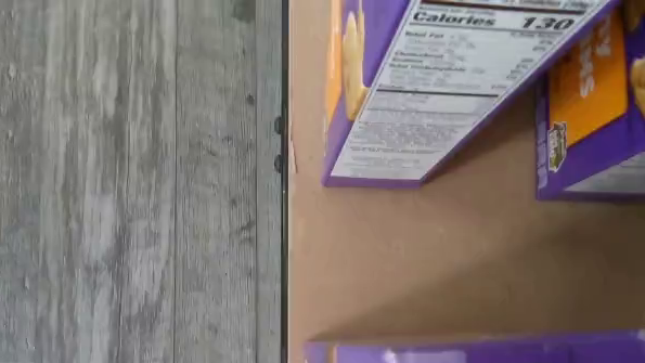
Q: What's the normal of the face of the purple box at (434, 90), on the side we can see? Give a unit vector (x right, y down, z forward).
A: x=-0.03, y=0.97, z=-0.23
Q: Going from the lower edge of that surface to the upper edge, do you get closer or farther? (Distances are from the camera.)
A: Closer.
